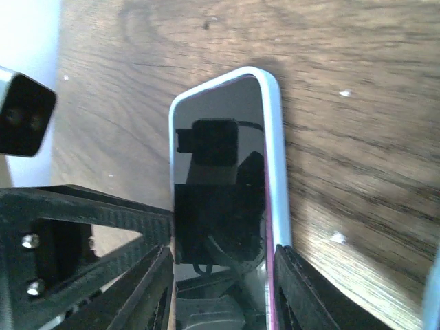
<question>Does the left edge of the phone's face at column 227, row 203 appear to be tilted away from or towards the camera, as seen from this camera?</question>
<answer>away from the camera</answer>
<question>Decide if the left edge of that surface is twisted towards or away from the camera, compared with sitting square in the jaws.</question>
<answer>away from the camera</answer>
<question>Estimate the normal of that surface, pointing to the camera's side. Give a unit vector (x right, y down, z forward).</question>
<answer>x=-0.70, y=0.00, z=-0.71</answer>
